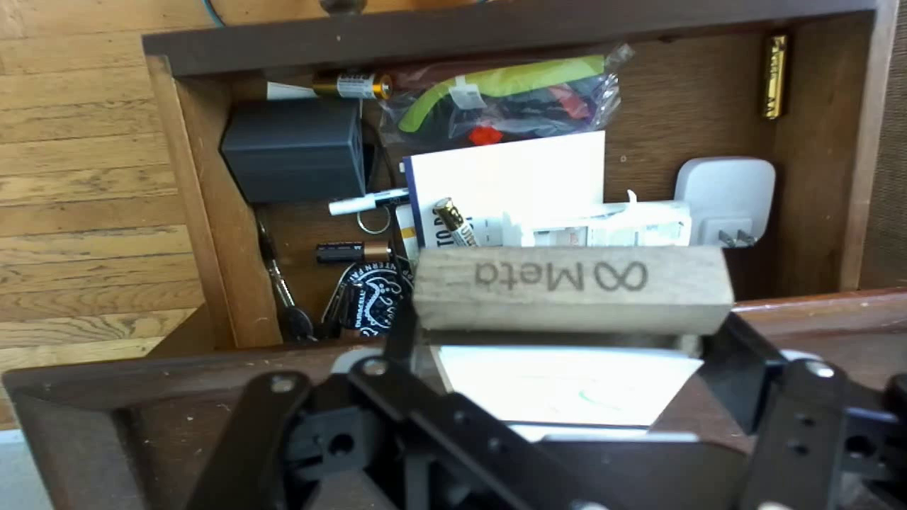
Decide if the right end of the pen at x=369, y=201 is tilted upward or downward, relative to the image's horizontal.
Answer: Upward
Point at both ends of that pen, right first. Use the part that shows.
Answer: x=409, y=193 and x=329, y=210
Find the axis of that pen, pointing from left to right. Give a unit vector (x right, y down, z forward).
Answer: x=0.97, y=-0.22, z=0.12
